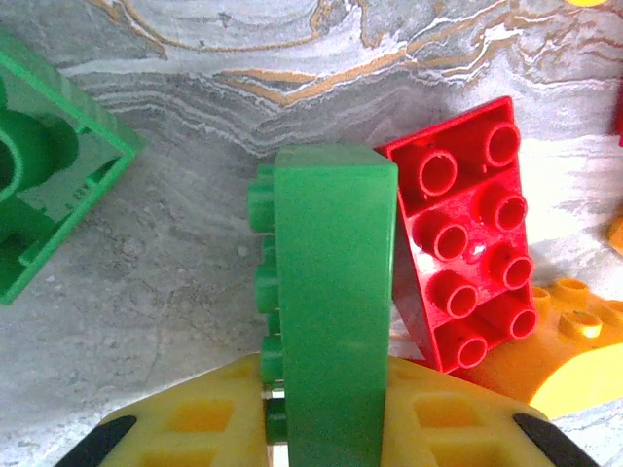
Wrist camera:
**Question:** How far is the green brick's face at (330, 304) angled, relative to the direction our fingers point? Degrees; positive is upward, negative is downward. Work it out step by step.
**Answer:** Normal (right, down, forward): [0.04, 0.32, -0.95]
Fingers: [0.02, -0.43, 0.90]
Result: 7

